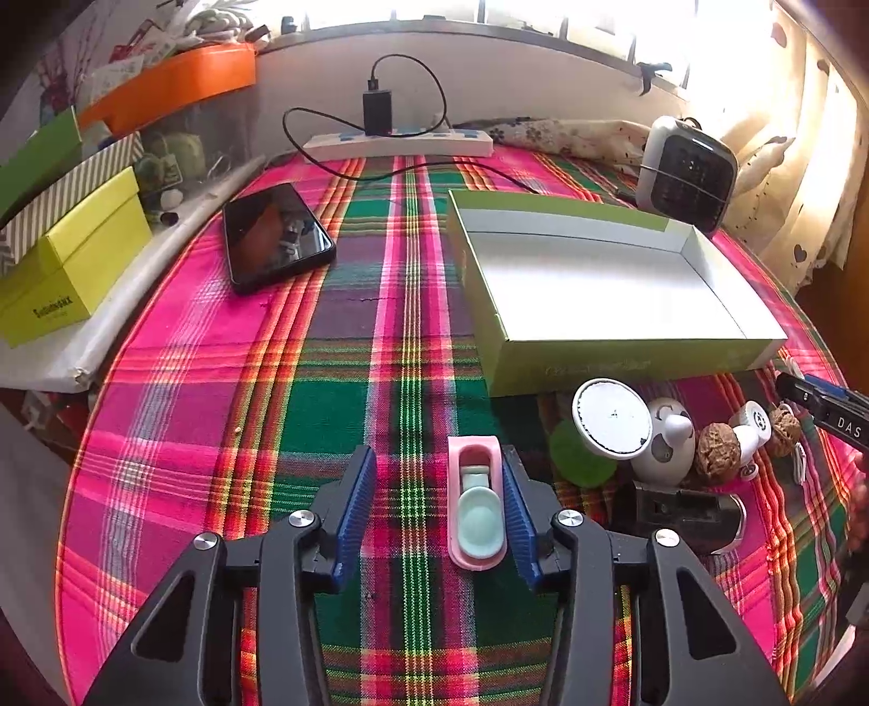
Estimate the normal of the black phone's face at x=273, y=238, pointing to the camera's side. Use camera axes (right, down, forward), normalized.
[0.07, -0.63, -0.78]

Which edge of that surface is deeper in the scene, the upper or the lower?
the upper edge

